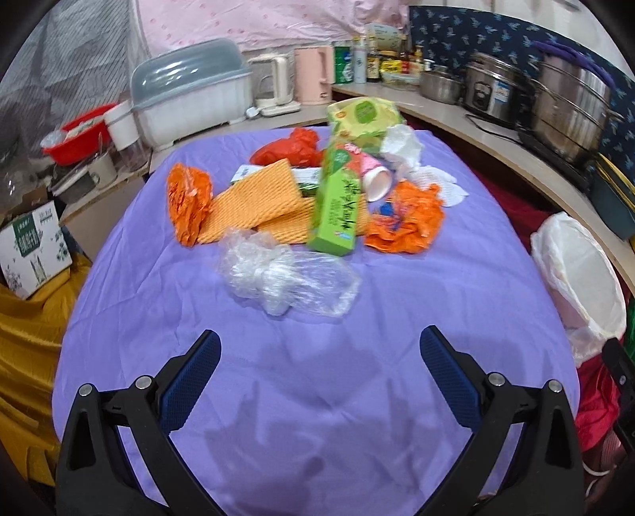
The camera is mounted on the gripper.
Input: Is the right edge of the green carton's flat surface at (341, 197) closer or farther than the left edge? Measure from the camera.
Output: Farther.
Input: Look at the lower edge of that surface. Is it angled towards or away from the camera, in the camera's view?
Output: Towards.
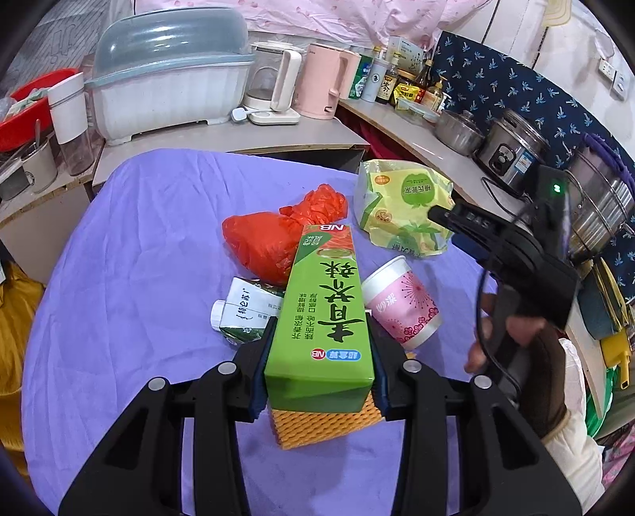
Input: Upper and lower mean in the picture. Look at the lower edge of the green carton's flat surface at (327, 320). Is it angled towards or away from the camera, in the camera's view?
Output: Towards.
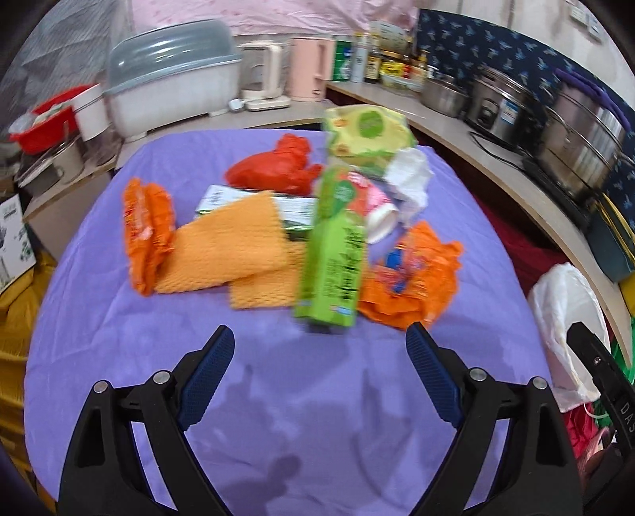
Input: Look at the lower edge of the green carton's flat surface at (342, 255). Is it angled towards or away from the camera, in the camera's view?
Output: Towards.
